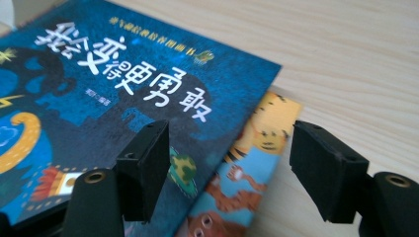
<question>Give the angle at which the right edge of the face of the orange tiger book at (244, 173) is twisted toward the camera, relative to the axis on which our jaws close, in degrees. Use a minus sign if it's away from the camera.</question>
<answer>2</answer>
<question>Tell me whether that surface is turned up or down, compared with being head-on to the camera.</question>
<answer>Up.</answer>
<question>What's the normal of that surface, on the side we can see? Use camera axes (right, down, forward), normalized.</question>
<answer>(-0.03, -0.53, -0.85)</answer>
